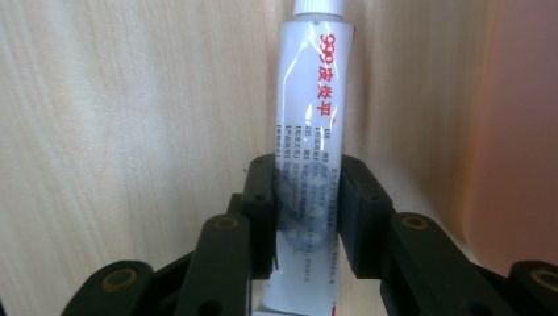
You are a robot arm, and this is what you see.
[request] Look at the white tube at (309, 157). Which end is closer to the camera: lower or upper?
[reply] upper
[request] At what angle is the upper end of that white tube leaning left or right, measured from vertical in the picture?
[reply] right by 2°
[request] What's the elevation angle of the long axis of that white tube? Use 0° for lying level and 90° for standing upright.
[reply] 6°
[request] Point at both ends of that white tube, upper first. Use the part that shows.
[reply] (314, 0) and (304, 314)
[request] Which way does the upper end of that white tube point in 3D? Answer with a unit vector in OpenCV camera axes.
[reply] x=0.01, y=-0.99, z=-0.17
